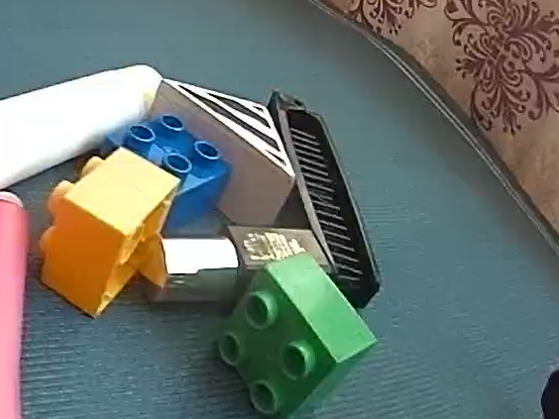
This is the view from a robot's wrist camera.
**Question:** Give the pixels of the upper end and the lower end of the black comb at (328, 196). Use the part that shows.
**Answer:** (285, 88) and (362, 308)

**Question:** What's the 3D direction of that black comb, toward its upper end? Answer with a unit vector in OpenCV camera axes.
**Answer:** [-0.18, -0.69, 0.70]

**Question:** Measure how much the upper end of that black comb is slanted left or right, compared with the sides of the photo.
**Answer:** 19° left

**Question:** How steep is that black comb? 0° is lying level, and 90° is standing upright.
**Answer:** 3°

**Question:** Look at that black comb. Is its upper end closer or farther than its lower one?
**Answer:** Farther

